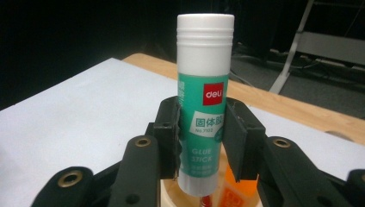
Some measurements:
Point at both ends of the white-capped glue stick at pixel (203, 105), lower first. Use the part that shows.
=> (197, 196) and (208, 14)
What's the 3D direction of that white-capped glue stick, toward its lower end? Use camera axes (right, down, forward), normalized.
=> (-0.03, 0.95, 0.30)
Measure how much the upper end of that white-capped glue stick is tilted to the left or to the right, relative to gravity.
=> to the left by 1 deg
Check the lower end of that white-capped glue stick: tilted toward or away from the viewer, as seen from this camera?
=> away from the viewer
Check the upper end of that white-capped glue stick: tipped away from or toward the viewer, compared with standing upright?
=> away from the viewer
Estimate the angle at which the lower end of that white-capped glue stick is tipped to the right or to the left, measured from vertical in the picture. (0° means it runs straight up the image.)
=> to the left by 4 deg
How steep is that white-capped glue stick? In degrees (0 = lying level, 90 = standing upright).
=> 68 deg
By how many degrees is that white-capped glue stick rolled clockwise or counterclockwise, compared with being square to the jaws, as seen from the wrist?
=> clockwise by 1 deg
